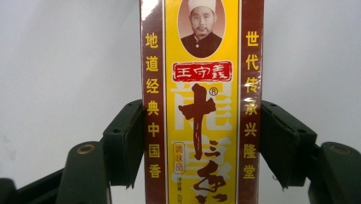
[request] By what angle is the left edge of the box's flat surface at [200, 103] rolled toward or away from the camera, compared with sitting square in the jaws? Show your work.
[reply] Normal (right, down, forward): [-0.05, 0.09, -0.99]
Line between the fingertips: [1.00, 0.00, 0.00]
Result: 3 degrees away from the camera
